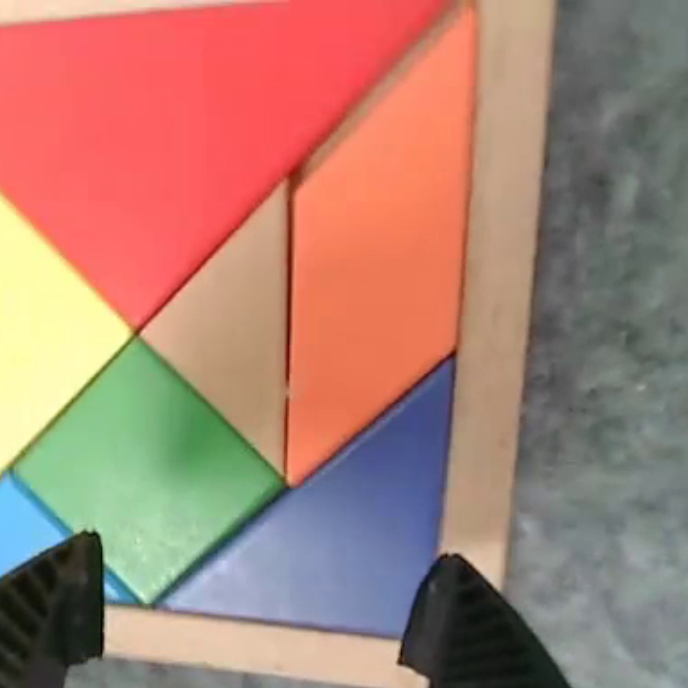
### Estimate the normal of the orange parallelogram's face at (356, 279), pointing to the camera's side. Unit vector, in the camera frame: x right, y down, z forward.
[-0.11, 0.14, -0.98]

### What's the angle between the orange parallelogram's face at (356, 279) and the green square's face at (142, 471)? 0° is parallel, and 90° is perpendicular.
2°

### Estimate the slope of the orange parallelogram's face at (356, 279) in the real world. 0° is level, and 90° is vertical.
1°

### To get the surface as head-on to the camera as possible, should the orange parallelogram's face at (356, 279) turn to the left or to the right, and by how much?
turn it to the right by 5°

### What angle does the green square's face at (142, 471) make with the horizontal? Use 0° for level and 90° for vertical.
1°

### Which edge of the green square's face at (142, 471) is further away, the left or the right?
the left edge

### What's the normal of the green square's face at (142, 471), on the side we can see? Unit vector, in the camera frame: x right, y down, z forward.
[-0.09, 0.12, -0.99]

